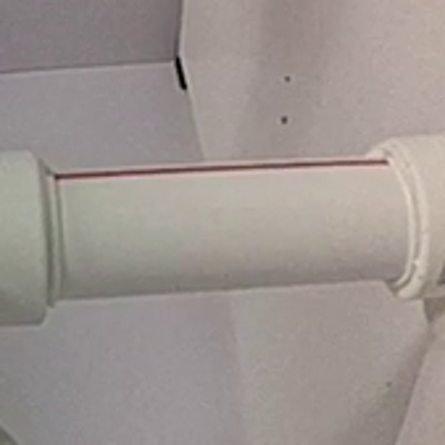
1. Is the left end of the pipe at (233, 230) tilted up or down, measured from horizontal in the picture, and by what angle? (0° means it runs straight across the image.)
4 degrees down
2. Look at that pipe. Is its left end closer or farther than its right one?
closer
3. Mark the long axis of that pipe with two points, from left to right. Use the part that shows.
(55, 242) and (410, 218)
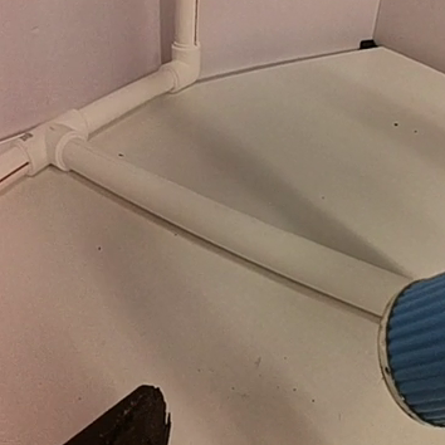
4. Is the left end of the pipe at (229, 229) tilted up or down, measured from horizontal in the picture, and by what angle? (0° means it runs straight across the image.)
25 degrees up
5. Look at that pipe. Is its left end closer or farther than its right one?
farther
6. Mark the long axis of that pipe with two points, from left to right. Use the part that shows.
(61, 146) and (401, 303)
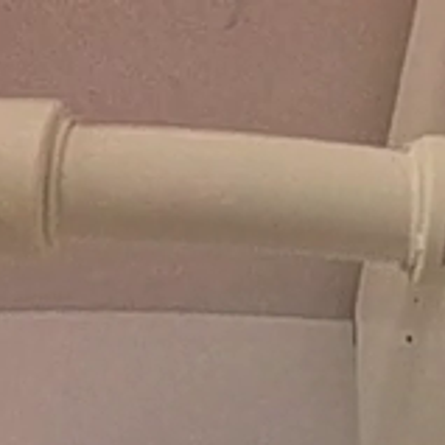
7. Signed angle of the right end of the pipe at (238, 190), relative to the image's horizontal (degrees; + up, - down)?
-4
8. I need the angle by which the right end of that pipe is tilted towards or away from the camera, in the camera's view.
6 degrees away
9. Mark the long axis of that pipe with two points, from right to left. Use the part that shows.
(418, 207) and (56, 184)
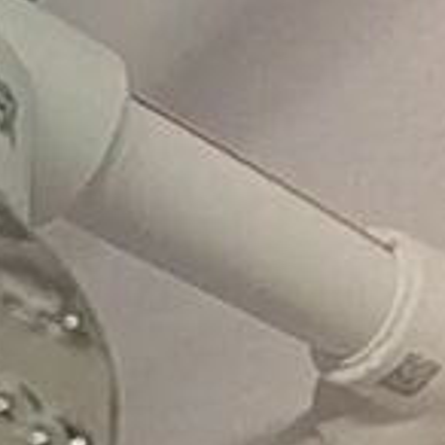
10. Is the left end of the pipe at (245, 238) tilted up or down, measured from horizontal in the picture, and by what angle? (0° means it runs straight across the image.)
31 degrees up
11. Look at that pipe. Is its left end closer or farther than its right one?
closer
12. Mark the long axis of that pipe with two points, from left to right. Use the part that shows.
(103, 153) and (386, 323)
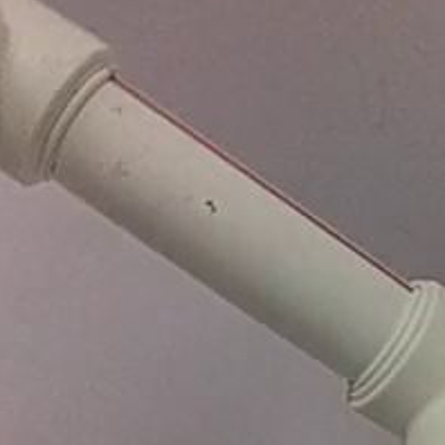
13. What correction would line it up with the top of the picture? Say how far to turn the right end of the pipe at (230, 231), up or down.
turn it 35 degrees up
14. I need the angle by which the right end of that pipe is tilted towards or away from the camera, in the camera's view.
2 degrees towards
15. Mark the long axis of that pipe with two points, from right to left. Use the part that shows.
(386, 340) and (73, 120)
